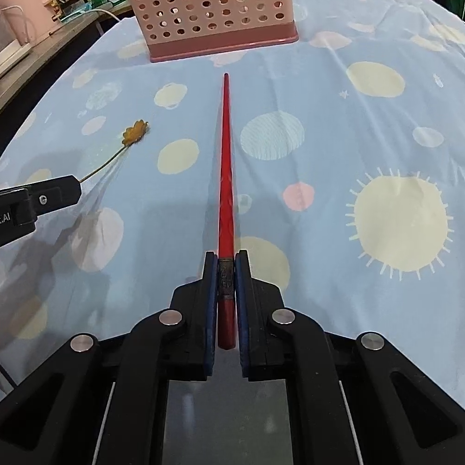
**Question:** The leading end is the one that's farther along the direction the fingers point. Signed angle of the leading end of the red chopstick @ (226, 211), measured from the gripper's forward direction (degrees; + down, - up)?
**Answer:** -29

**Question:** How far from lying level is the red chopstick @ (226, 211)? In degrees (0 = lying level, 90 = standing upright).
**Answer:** 9°

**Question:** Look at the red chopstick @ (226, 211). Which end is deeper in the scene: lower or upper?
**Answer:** upper

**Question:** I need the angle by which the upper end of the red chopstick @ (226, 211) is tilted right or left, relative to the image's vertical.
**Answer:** 0°

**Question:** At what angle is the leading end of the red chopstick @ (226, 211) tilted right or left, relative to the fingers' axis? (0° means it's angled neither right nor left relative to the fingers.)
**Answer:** 1° left

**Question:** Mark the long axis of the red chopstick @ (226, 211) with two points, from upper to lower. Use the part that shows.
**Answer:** (225, 73) and (228, 349)

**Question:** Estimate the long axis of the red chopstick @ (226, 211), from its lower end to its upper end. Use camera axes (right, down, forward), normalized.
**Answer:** [-0.02, -0.79, 0.62]

